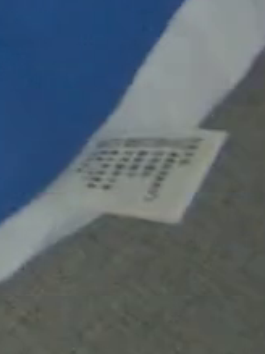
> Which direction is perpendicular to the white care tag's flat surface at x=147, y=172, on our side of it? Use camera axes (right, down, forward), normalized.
[0.46, -0.24, -0.85]
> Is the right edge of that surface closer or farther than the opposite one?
Farther
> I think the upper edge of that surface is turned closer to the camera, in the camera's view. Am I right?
No
